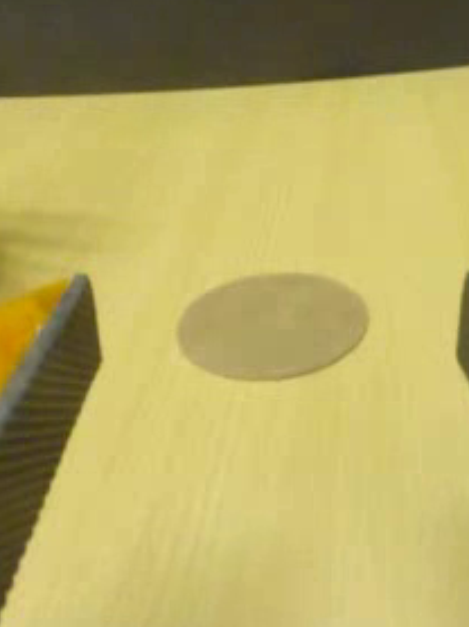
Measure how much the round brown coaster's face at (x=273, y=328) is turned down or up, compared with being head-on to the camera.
up by 47°
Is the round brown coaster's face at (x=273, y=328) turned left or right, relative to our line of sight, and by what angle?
left by 9°
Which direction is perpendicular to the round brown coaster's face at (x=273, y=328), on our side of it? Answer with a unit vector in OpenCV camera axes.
x=-0.13, y=-0.74, z=-0.66
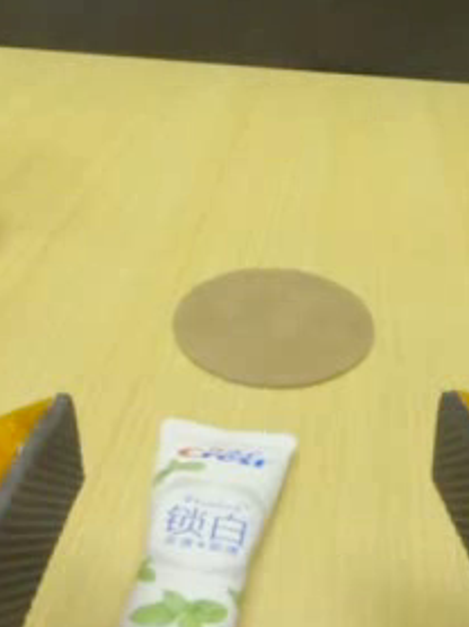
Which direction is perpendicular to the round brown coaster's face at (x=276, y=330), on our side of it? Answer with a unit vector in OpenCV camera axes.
x=0.04, y=-0.74, z=-0.67
